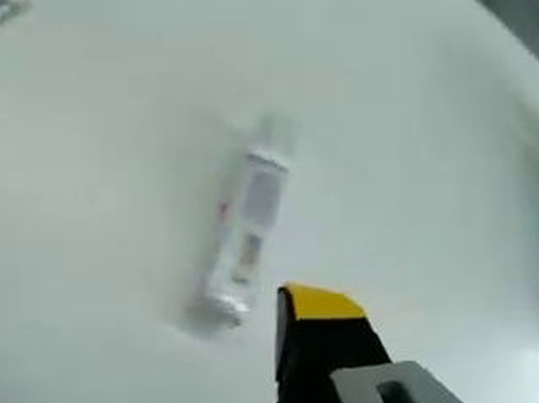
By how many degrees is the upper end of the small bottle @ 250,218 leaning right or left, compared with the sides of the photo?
16 degrees right
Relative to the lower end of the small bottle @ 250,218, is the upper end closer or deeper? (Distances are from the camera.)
Deeper
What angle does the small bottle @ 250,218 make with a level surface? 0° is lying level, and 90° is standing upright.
1 degree
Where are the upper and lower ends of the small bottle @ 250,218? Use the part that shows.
274,117 and 217,316
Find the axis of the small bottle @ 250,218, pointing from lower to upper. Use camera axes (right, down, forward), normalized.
(0.19, -0.85, 0.49)
